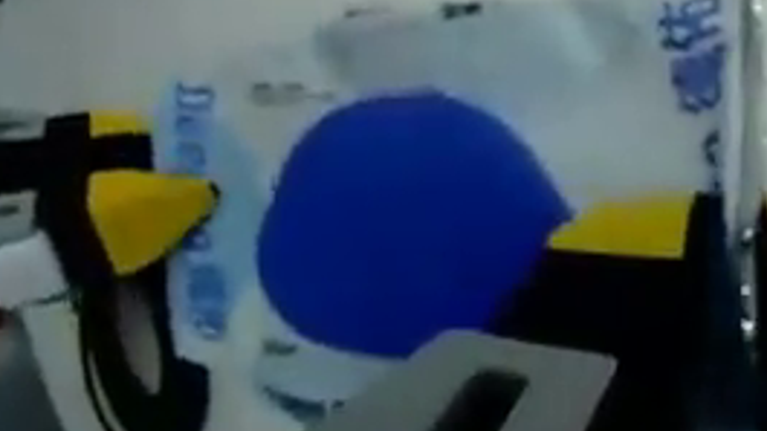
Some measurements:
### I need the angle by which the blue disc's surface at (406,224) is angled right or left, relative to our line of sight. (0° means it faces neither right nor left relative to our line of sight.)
Left by 39 degrees

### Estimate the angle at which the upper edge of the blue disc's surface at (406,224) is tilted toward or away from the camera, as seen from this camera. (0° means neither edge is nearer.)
Away by 6 degrees

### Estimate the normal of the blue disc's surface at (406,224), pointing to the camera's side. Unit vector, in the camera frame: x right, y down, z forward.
[-0.65, -0.10, -0.75]

